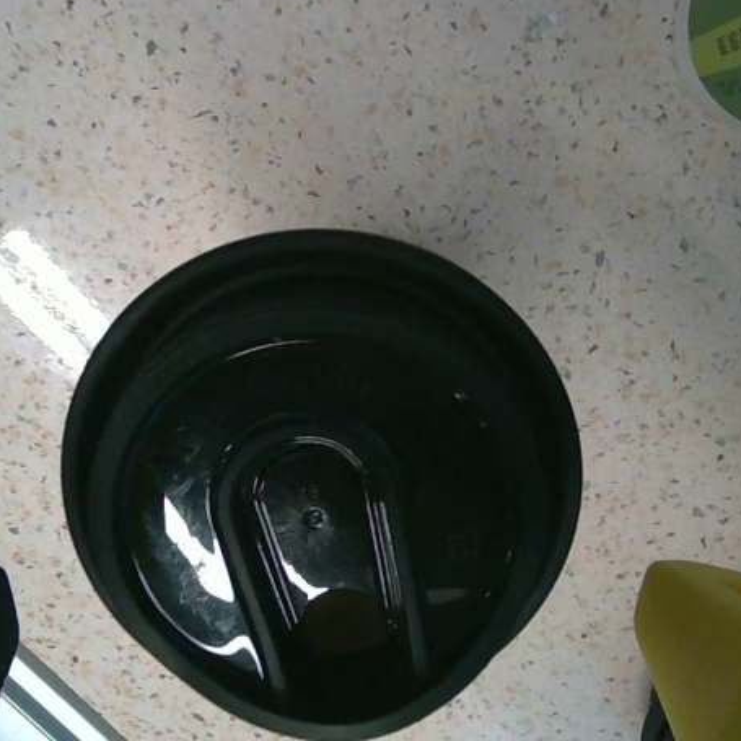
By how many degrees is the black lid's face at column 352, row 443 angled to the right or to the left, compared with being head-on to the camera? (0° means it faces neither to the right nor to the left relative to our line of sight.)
1 degree right
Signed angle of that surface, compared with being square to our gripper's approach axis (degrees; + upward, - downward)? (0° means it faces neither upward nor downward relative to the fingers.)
12
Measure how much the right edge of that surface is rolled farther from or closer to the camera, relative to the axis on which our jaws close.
2 degrees closer
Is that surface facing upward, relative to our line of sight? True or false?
False
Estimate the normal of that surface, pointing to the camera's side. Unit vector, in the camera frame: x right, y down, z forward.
[0.05, 0.27, -0.96]
